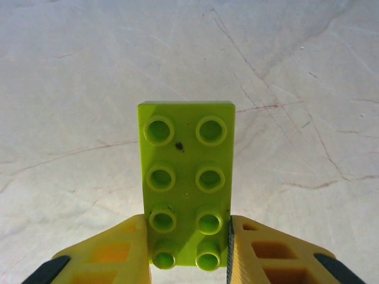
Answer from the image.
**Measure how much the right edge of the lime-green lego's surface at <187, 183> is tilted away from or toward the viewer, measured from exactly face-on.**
toward the viewer by 3 degrees

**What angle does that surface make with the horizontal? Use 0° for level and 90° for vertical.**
2 degrees

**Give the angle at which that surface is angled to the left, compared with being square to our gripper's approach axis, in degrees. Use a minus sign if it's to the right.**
2

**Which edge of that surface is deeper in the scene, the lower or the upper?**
the lower edge

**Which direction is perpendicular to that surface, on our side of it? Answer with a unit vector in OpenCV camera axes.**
x=-0.04, y=0.21, z=-0.98

